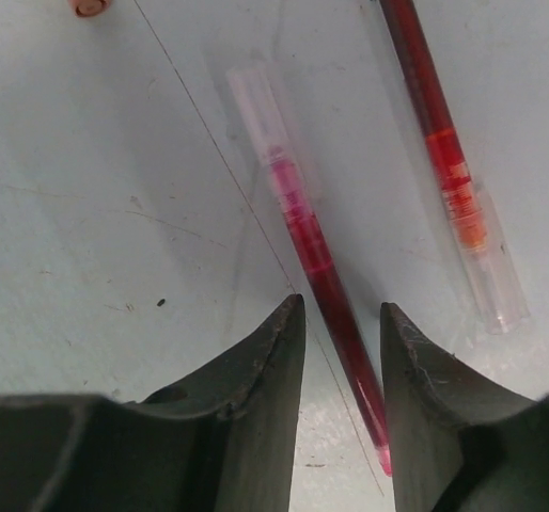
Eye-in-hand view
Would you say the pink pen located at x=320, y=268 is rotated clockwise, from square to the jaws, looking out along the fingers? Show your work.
Ends: upper x=243, y=66; lower x=397, y=472
Axis, lower to upper (right, down, forward): [-0.36, -0.93, -0.08]
Fingers: [0.09, -0.77, 0.63]
Result: No.
